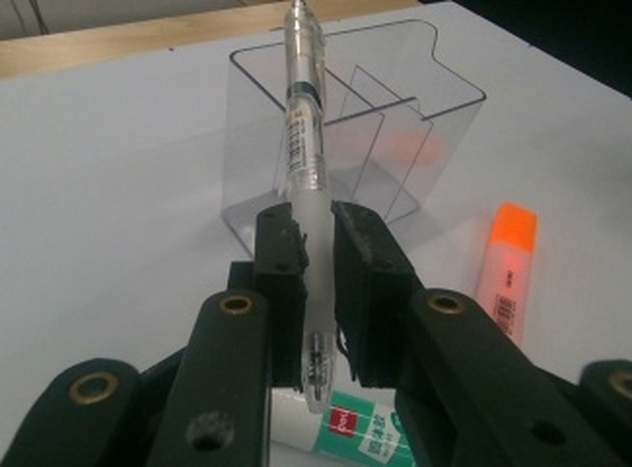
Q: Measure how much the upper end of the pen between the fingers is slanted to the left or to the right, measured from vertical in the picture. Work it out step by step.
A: Ends: upper (300, 0); lower (324, 411)
Result: To the left by 3 deg.
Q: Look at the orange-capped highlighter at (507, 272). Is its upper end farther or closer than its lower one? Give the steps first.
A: Ends: upper (514, 203); lower (499, 342)
Axis, lower to upper (right, down, forward): (0.35, -0.66, 0.66)
Result: Farther.
